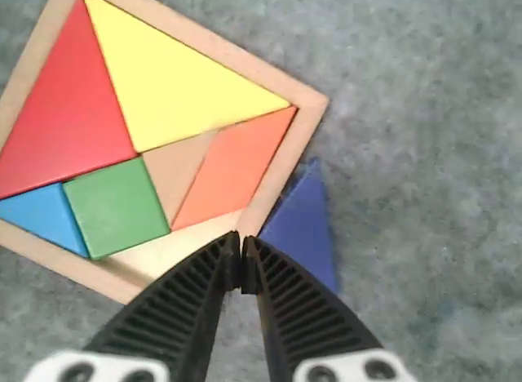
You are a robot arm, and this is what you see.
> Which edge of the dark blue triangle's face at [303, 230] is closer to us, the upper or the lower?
the upper edge
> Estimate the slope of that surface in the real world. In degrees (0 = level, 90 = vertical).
3°
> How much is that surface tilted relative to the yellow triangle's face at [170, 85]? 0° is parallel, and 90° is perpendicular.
1°
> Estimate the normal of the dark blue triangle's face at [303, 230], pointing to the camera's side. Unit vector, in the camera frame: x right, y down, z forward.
(0.01, 0.08, -1.00)
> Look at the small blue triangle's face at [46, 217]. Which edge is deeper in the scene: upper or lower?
the lower edge
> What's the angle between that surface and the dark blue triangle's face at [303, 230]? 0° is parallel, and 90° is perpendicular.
2°
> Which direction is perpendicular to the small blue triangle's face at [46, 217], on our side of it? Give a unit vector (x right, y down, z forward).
(0.00, 0.12, -0.99)
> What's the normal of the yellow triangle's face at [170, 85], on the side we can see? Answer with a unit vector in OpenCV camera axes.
(0.02, 0.07, -1.00)
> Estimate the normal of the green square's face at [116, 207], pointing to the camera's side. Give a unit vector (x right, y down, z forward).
(0.02, 0.09, -1.00)
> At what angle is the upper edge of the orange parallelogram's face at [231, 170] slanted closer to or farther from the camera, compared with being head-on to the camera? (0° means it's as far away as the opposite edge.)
2° closer to the camera
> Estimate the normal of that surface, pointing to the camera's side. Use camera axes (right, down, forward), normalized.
(0.03, 0.10, -0.99)
